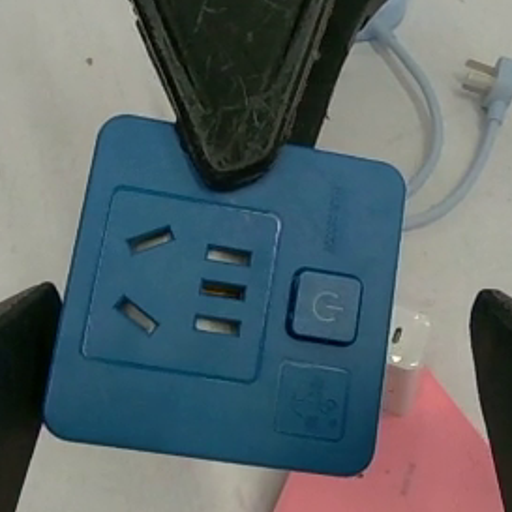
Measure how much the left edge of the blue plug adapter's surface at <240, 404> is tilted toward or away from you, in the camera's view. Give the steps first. Normal (right, down, forward): (0.08, -0.15, -0.99)
Result: 3 degrees toward
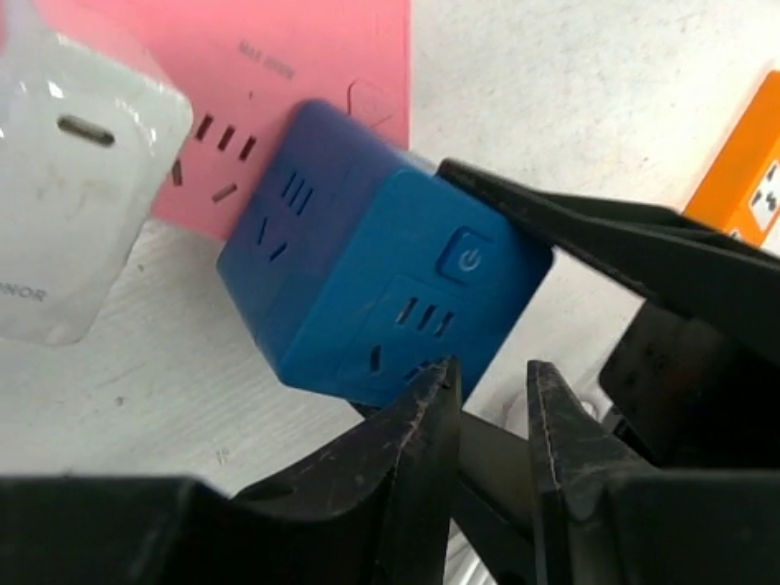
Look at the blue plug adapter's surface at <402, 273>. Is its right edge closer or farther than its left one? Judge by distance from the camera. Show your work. Normal (right, down, forward): (0.39, 0.42, -0.82)
Result: Farther
